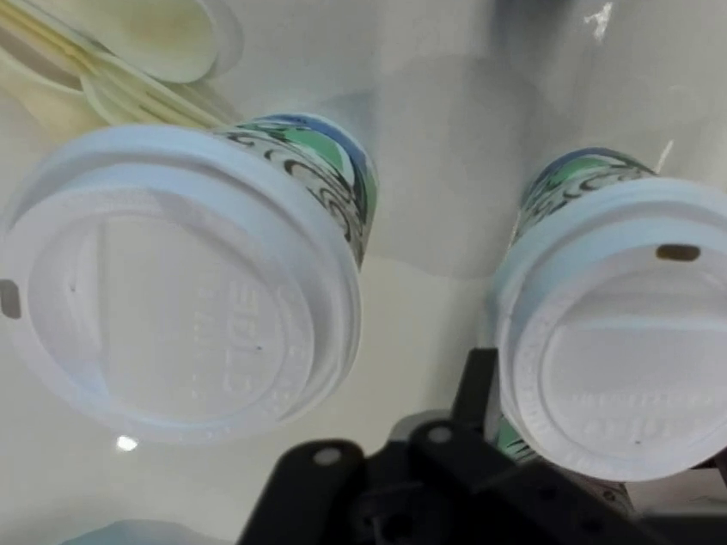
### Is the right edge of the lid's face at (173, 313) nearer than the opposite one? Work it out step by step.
Normal (right, down, forward): (-0.23, 0.41, -0.88)
Result: yes

